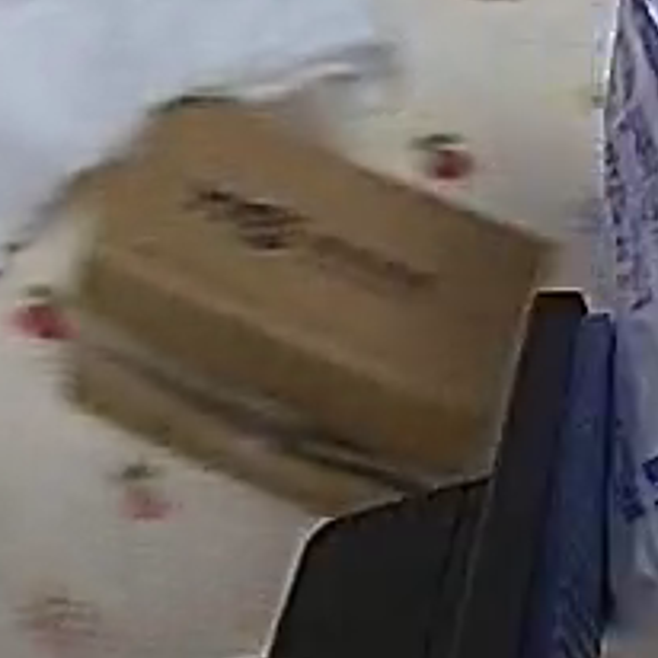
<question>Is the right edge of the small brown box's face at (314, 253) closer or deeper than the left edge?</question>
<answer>deeper</answer>
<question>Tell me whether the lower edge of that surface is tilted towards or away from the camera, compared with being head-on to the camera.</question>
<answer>towards</answer>
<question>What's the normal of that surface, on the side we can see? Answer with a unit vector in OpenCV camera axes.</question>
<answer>x=0.12, y=-0.51, z=-0.85</answer>
